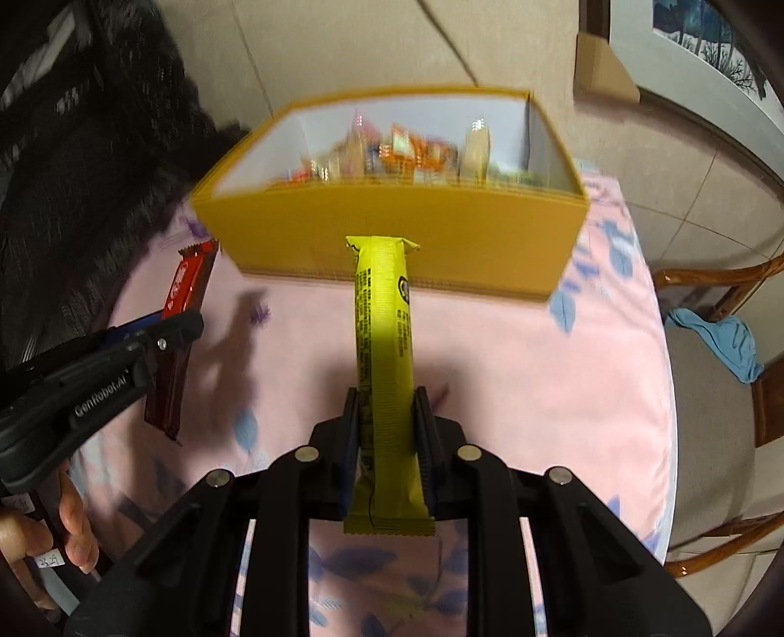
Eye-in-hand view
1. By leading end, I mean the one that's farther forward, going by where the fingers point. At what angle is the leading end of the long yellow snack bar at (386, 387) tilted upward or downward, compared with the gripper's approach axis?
58 degrees upward
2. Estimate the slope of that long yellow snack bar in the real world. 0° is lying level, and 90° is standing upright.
13 degrees
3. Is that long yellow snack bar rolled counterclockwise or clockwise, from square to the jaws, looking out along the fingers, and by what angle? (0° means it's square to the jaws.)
3 degrees counterclockwise
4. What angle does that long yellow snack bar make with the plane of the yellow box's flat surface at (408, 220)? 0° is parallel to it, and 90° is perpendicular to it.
72 degrees
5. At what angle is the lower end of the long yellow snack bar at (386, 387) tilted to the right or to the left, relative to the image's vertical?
2 degrees to the right
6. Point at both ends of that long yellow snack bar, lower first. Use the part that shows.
(393, 537) and (380, 235)
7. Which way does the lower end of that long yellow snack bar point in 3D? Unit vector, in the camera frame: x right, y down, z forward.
x=0.04, y=0.95, z=-0.30
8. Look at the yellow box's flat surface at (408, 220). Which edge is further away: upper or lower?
the lower edge
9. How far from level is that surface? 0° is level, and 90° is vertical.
89 degrees
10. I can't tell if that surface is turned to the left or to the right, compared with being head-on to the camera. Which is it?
to the left
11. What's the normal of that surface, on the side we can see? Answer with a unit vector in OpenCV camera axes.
x=-0.21, y=0.86, z=-0.46
